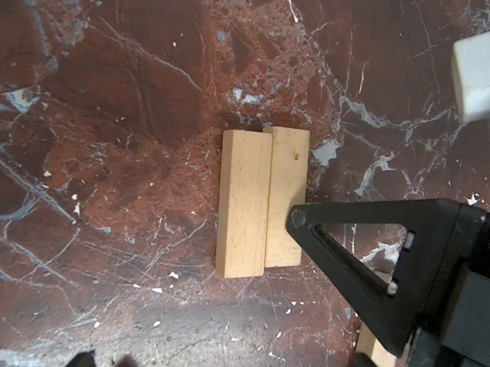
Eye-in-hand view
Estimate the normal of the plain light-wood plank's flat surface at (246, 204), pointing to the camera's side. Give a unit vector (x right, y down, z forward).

(0.43, 0.06, -0.90)

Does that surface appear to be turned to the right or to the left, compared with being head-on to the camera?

to the right

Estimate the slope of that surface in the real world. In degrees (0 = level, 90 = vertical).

1°

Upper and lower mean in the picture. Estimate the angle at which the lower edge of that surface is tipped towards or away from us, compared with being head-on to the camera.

away from us by 7°

